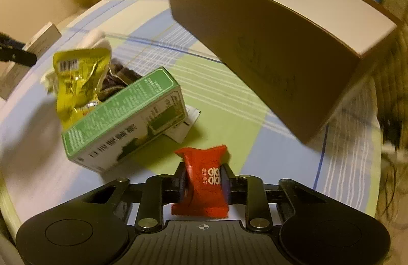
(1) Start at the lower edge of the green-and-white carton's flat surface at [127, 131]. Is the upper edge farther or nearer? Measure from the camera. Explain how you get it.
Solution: Normal (right, down, forward): (0.58, 0.73, -0.36)
Result: nearer
